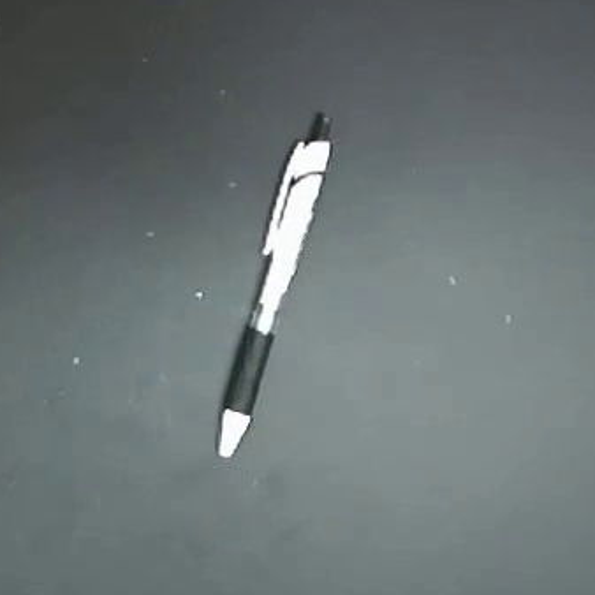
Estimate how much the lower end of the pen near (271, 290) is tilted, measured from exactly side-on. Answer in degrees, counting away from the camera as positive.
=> 3
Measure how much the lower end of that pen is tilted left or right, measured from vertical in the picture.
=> 16° left.
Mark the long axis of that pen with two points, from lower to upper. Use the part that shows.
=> (222, 457) and (322, 114)
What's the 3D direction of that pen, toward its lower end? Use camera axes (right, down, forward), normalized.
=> x=-0.28, y=0.96, z=0.06
